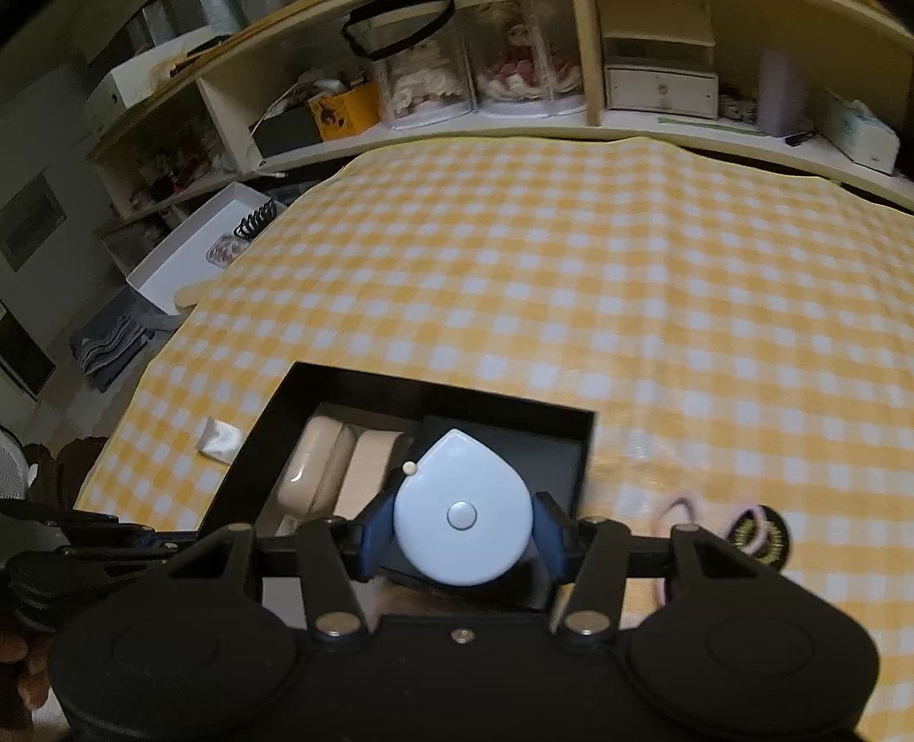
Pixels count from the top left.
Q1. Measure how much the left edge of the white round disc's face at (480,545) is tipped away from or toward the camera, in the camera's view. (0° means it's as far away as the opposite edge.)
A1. 0°

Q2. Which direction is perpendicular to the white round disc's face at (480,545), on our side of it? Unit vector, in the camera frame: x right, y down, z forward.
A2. x=-0.06, y=-0.38, z=-0.92

